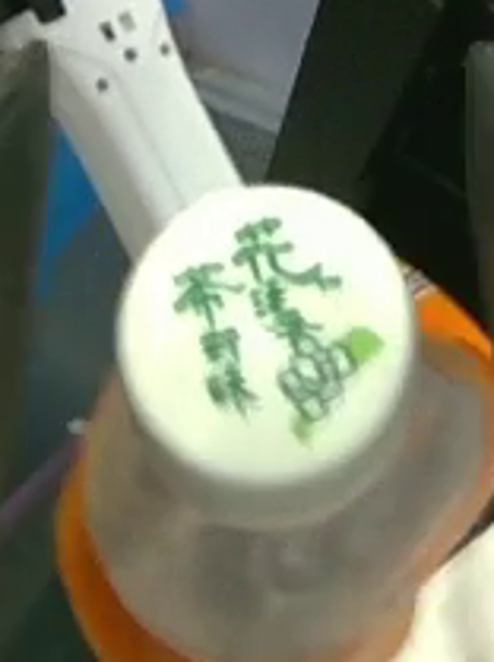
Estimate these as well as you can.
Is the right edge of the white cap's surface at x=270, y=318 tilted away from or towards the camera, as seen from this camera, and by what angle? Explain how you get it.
Normal (right, down, forward): (0.00, -0.53, -0.85)
Result: 1 deg away from the camera
